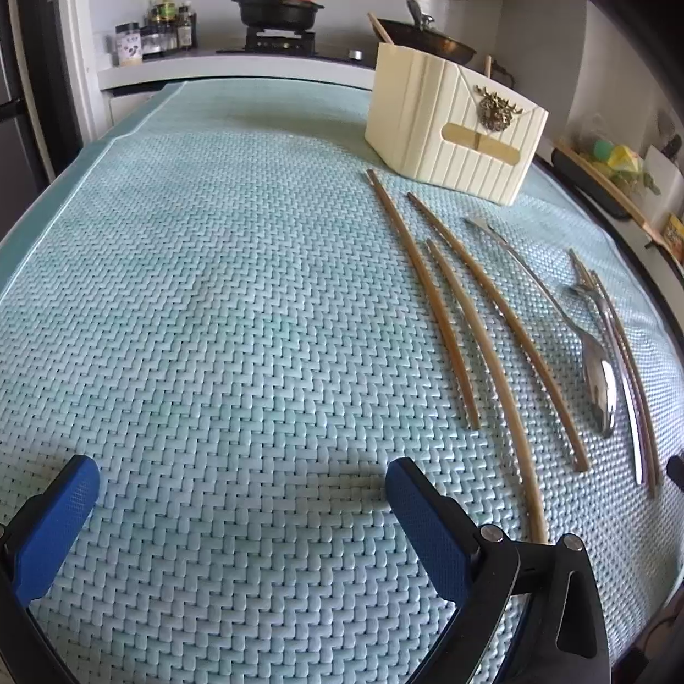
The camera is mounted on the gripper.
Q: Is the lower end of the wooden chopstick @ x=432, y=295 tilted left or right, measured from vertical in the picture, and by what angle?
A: 23° right
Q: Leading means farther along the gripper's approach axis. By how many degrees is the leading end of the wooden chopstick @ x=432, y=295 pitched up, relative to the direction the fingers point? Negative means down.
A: 41
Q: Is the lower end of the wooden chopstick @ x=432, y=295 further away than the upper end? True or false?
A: false
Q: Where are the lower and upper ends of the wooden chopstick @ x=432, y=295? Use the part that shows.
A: x=476, y=428 and x=367, y=170
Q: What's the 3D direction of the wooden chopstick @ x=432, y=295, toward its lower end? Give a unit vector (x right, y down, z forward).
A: [0.12, 0.79, -0.60]
